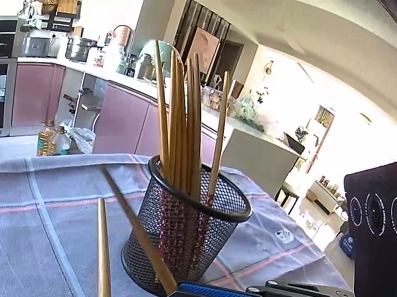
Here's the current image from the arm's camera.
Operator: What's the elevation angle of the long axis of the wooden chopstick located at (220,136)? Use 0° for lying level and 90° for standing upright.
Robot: 52 degrees
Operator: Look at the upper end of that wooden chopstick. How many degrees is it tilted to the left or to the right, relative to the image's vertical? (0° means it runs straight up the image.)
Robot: to the right by 8 degrees
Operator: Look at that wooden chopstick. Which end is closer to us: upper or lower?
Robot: the lower end
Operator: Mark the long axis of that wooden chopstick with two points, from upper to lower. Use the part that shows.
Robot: (226,71) and (208,202)
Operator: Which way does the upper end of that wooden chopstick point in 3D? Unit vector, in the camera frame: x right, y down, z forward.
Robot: [0.19, -0.90, 0.38]
